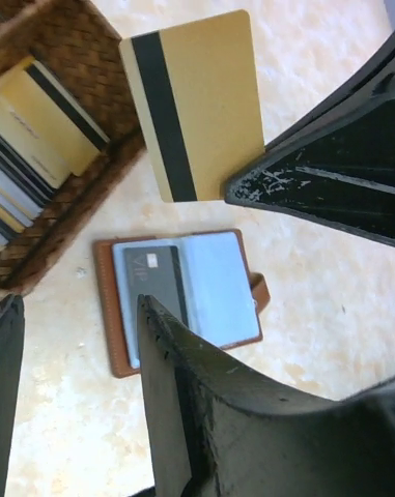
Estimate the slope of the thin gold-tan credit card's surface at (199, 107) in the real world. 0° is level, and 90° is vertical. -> 73°.
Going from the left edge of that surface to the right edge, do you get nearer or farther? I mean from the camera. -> Nearer.
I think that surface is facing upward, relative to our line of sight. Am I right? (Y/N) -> N
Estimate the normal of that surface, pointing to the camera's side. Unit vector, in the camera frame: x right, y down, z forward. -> [-0.18, 0.66, -0.73]
